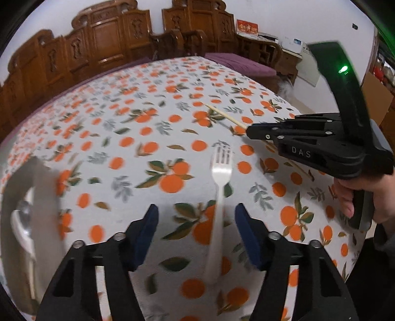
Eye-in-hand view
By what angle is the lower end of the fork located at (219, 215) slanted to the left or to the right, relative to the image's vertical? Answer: left by 6°
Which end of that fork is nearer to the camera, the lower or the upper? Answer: lower
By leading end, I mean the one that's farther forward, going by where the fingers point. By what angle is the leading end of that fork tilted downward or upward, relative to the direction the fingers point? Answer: up by 41°
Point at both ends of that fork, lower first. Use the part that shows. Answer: (209, 284) and (224, 144)
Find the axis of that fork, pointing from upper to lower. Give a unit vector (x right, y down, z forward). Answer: x=-0.15, y=0.79, z=-0.59
